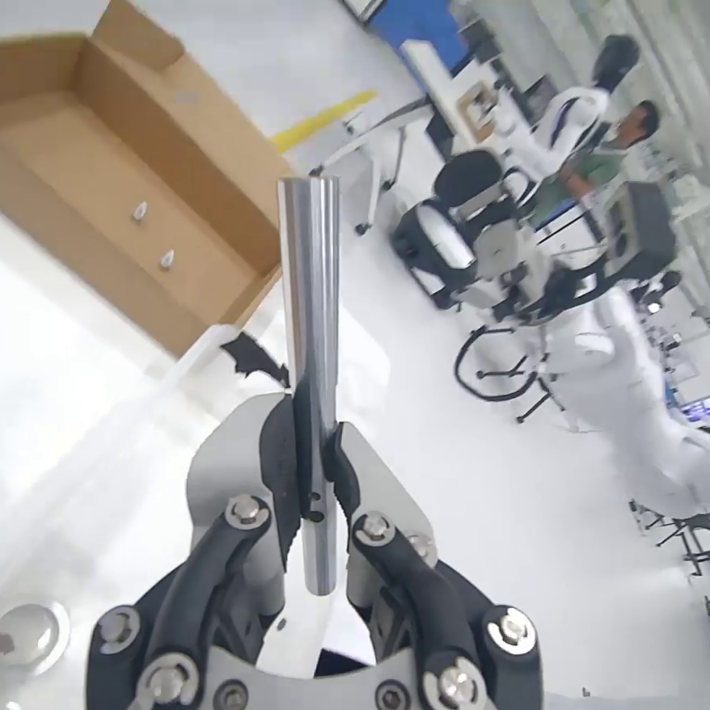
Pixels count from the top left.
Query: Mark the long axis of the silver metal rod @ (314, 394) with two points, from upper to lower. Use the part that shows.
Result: (310, 176) and (318, 595)
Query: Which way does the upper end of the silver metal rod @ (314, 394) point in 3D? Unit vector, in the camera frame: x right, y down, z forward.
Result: x=0.02, y=-0.96, z=-0.28
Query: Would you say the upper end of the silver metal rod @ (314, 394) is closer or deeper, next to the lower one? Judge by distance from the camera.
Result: Closer
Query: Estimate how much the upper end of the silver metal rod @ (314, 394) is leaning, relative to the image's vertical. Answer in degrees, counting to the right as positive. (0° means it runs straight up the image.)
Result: -1
